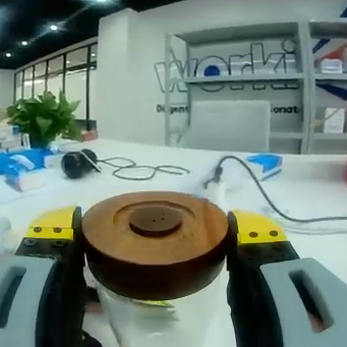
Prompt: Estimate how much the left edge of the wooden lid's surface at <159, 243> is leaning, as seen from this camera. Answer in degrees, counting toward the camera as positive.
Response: 1

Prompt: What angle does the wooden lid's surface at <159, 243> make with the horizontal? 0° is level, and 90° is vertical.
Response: 6°.

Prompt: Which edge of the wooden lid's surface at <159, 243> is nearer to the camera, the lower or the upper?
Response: Lower.

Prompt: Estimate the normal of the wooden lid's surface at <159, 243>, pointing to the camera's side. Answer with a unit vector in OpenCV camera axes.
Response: (0.03, -0.91, -0.41)

